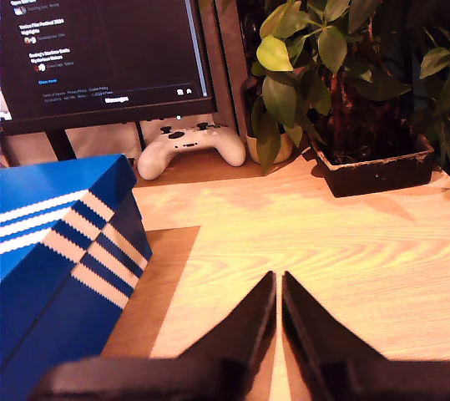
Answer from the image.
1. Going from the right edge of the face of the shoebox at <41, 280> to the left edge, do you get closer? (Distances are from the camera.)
yes
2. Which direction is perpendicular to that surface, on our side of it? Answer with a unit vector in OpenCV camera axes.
(0.99, -0.01, -0.16)
